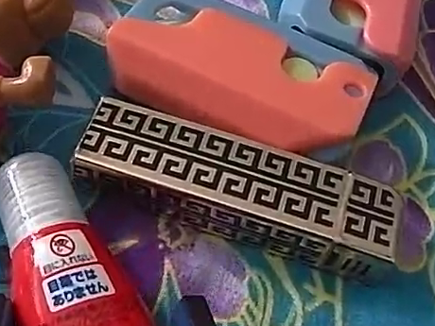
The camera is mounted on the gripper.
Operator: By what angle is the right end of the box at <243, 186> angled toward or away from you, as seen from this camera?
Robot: 3 deg toward
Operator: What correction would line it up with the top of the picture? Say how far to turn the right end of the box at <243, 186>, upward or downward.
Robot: turn it 22 deg up
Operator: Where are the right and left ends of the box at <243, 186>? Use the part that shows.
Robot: <399, 250> and <84, 124>
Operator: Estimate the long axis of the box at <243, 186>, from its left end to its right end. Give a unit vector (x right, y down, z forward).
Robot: (0.93, 0.36, -0.11)
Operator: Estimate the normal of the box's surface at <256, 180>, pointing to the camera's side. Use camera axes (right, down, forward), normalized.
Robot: (0.09, -0.55, -0.83)
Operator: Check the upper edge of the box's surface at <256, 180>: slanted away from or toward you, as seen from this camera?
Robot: away
